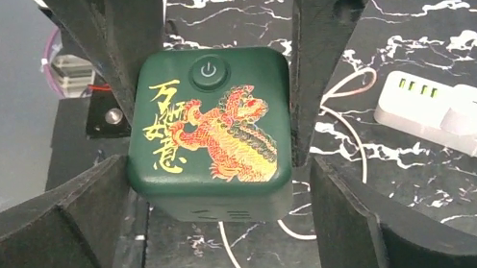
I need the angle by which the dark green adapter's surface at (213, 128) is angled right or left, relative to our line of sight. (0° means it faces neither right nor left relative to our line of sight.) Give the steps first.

Normal (right, down, forward): x=-0.12, y=-0.35, z=-0.93
Result: Left by 11 degrees.

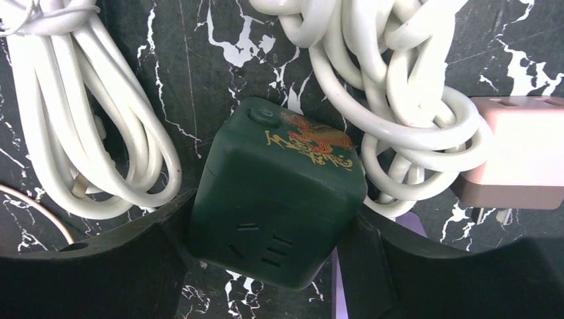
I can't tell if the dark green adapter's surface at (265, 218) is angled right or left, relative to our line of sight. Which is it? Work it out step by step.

Normal (right, down, forward): x=-0.10, y=0.45, z=-0.89
Result: Left.

